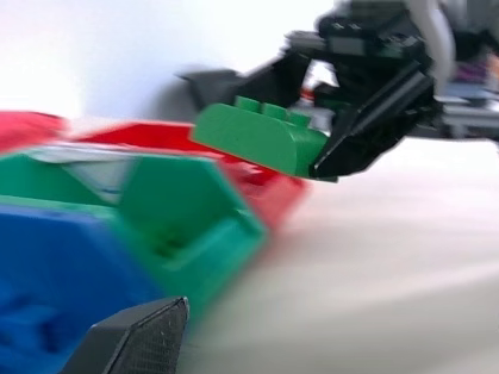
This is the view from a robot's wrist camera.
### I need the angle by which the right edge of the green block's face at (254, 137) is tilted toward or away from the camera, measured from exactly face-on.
toward by 41°

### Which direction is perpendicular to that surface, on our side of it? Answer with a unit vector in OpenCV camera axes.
[-0.66, -0.03, -0.75]

